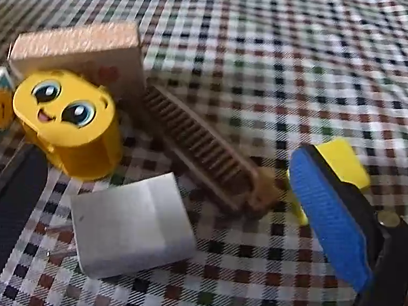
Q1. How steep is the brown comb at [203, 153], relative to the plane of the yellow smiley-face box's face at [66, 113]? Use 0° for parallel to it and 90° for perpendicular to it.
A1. 0°

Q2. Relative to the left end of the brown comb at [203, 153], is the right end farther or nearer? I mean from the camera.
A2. Nearer

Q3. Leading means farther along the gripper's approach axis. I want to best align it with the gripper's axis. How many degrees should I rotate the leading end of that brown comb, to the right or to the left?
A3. Turn it 40° right

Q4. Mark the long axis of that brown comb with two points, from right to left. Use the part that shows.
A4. [267, 212] and [140, 92]

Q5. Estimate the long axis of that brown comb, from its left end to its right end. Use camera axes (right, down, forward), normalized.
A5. [0.67, 0.64, -0.38]

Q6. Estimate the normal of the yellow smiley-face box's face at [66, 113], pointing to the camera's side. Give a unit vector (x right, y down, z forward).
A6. [0.03, -0.54, -0.84]

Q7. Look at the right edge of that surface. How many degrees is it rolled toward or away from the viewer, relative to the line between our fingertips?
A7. 3° toward

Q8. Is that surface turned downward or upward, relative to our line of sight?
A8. Up

